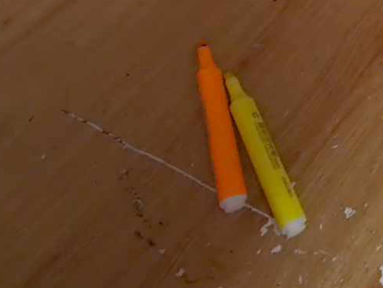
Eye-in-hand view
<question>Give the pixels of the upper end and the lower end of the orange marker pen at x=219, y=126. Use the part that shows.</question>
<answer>x=204, y=44 and x=235, y=210</answer>
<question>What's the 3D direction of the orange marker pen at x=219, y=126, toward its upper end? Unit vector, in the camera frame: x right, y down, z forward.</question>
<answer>[-0.18, -0.88, 0.44]</answer>
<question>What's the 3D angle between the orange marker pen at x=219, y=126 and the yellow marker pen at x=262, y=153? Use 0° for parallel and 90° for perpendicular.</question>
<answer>10°</answer>
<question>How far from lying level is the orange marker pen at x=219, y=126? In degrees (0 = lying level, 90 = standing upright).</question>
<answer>1°</answer>
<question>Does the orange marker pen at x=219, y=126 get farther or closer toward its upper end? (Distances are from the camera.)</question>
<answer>Farther</answer>
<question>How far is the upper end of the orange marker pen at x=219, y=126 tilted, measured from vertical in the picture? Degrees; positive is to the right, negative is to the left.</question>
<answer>-11</answer>
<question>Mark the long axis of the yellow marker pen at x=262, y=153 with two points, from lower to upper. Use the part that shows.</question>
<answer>x=298, y=234 and x=227, y=73</answer>
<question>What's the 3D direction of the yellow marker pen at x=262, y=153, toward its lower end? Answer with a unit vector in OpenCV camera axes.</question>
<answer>[0.33, 0.81, -0.49]</answer>
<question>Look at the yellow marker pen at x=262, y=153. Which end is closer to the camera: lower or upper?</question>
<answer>Lower</answer>
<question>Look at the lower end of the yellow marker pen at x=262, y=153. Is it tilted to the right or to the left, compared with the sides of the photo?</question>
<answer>Right</answer>
